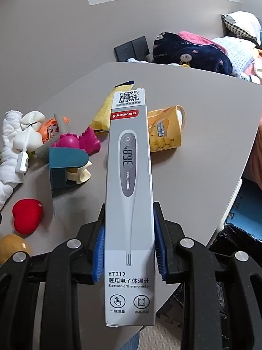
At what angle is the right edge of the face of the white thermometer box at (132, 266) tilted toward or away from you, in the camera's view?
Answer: toward by 2°
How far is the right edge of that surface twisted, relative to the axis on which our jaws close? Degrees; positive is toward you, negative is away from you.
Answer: 2
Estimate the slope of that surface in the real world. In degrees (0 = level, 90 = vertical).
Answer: 15°
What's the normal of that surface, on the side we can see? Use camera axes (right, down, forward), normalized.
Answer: [-0.04, -0.44, -0.90]
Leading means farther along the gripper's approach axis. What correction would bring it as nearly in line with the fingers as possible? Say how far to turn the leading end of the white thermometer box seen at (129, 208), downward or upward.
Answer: turn it down by 48°
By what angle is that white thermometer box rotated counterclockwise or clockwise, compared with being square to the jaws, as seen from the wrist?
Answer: 0°
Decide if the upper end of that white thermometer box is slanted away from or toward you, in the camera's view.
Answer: away
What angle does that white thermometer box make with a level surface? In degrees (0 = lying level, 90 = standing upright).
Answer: 14°
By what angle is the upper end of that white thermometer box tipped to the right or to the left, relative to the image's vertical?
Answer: 0°
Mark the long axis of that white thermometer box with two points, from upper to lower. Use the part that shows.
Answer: (130, 88) and (129, 326)
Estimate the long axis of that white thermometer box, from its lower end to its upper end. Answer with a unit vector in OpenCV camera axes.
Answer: [0.00, -0.92, 0.39]
